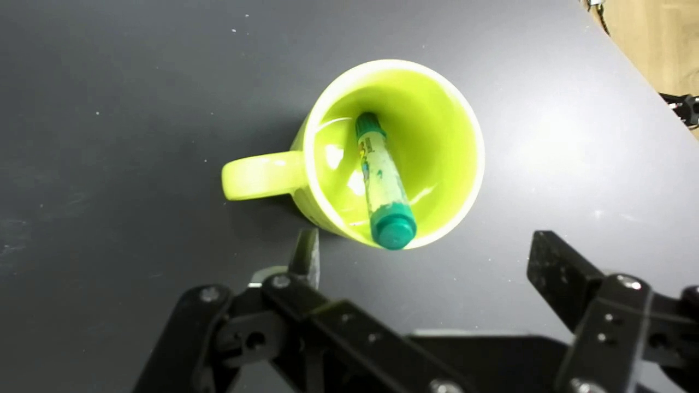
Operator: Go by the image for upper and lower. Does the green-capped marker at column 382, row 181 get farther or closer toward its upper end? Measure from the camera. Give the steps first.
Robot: Ends: upper column 364, row 112; lower column 399, row 249
Axis, lower to upper (right, down, forward): x=-0.07, y=-0.57, z=0.82
Result: farther
